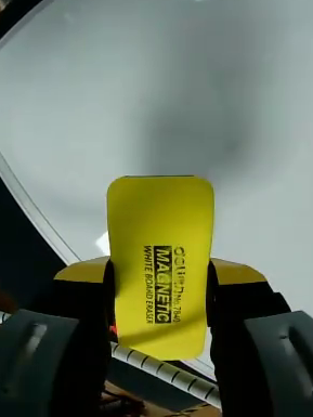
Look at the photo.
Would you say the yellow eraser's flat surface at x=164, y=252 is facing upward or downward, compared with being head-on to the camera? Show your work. Normal (right, down, forward): [-0.02, 0.09, -1.00]
Result: Down
